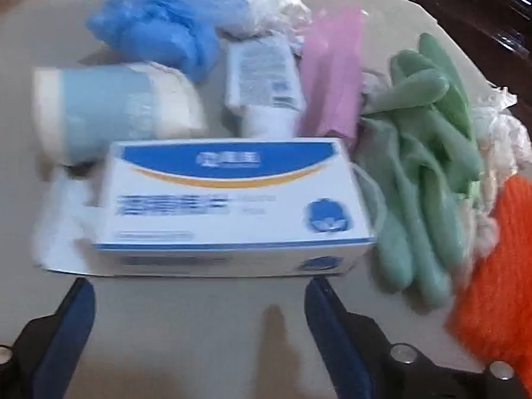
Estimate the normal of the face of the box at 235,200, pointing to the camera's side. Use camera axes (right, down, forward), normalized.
x=0.16, y=-0.57, z=-0.81
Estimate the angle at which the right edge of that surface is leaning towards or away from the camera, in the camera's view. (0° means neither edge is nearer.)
Away by 7°.
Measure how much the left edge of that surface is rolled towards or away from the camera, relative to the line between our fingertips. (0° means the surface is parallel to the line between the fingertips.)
0°.
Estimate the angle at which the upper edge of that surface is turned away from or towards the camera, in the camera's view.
Away by 34°.
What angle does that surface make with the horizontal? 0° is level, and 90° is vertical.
3°.
